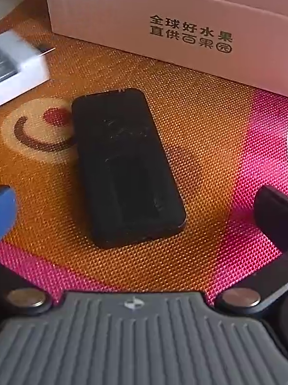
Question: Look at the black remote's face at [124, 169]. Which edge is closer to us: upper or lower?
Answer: Lower.

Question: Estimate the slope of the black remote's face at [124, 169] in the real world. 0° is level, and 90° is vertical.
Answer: 1°.

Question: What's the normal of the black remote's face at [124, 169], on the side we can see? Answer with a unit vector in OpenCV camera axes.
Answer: x=0.00, y=-0.53, z=-0.85

